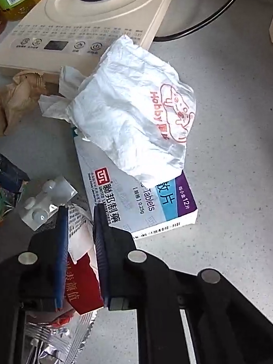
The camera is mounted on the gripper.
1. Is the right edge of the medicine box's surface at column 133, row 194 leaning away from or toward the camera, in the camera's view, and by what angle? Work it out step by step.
Normal (right, down, forward): x=-0.11, y=-0.31, z=-0.94
Result: 7° toward
